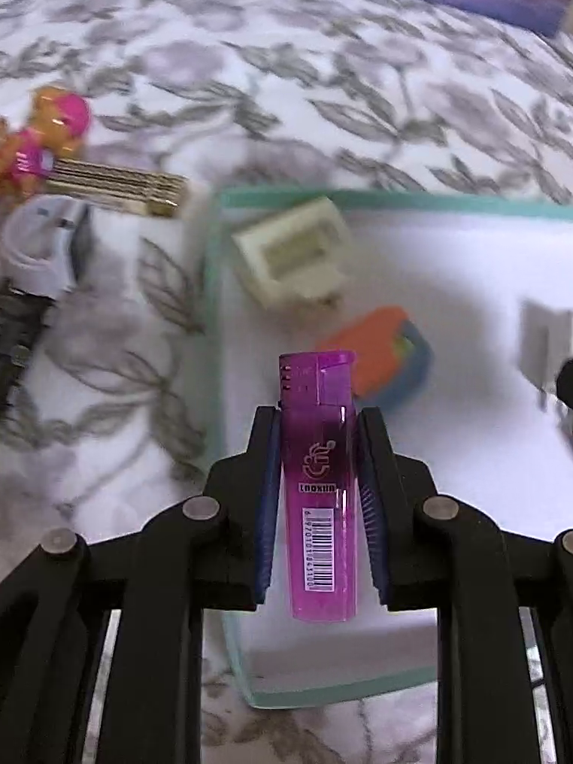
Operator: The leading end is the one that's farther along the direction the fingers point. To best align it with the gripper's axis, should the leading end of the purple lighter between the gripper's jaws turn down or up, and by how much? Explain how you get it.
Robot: Ends: upper (x=311, y=351); lower (x=328, y=621)
Axis, lower to upper (right, down, forward): [-0.06, -1.00, -0.06]
Fingers: [0.04, -0.43, 0.90]
Result: Turn it down by 68°.
